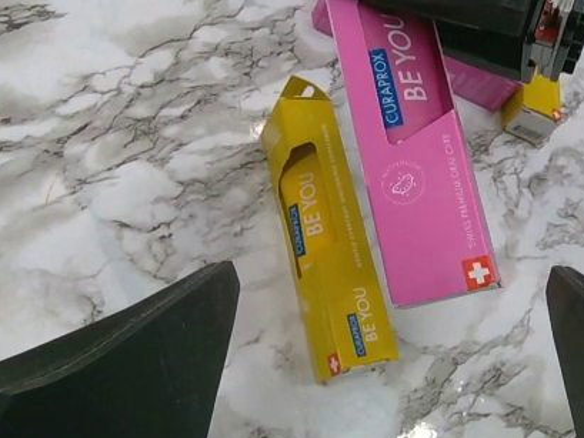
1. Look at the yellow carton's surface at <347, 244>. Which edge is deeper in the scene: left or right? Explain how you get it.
Normal (right, down, forward): (0.26, -0.39, -0.88)
Result: right
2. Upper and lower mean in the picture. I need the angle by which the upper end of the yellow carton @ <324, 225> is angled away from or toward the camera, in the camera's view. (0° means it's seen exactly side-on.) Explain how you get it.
Ends: upper <291, 77>; lower <358, 373>
Axis, lower to upper (right, down, forward): (-0.19, -0.92, 0.36)
Result: away by 21°
